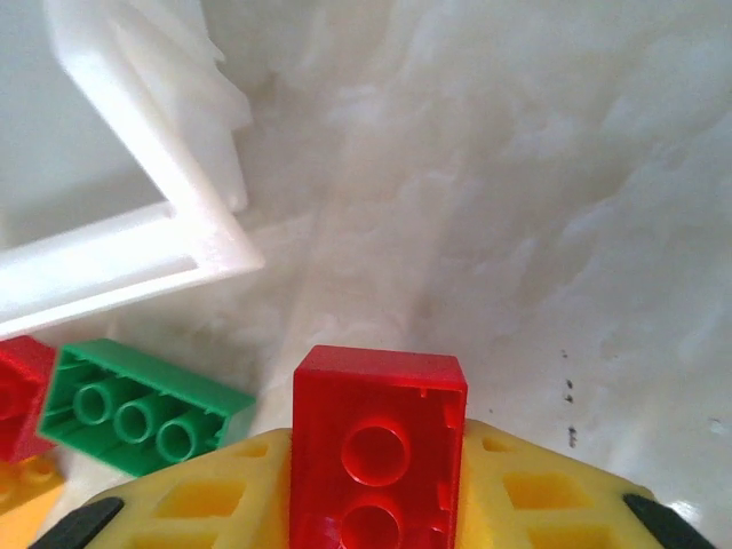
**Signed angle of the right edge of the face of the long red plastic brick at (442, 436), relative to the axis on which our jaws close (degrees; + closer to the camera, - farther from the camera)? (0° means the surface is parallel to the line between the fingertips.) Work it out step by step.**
Normal (right, down, forward): (-0.06, 0.01, -1.00)
Line between the fingertips: (1.00, 0.00, 0.00)
Result: 4

